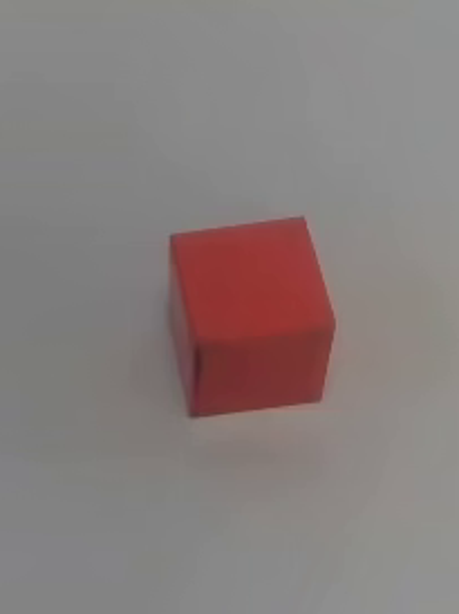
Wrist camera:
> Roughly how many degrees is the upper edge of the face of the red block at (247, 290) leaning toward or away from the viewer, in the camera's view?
37° away from the viewer
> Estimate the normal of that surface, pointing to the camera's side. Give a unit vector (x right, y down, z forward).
[0.04, -0.59, -0.80]
